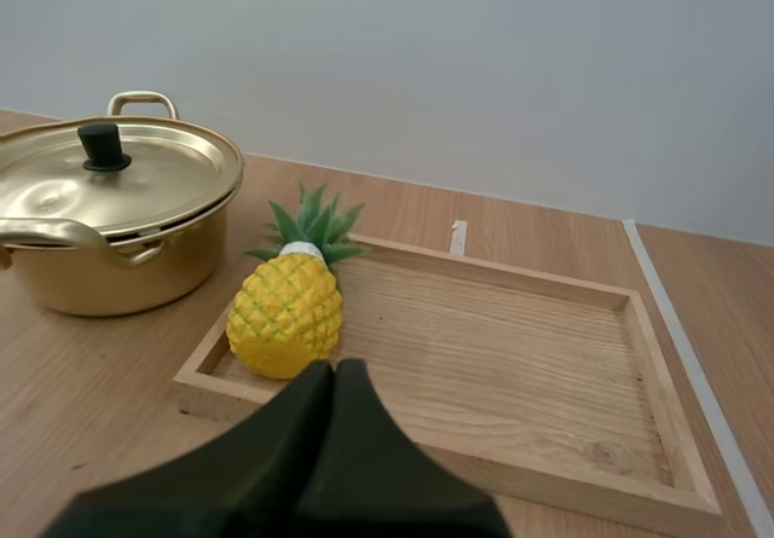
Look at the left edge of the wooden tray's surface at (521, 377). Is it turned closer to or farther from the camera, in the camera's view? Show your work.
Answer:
Normal (right, down, forward): x=0.09, y=-0.78, z=-0.61
Result: closer to the camera
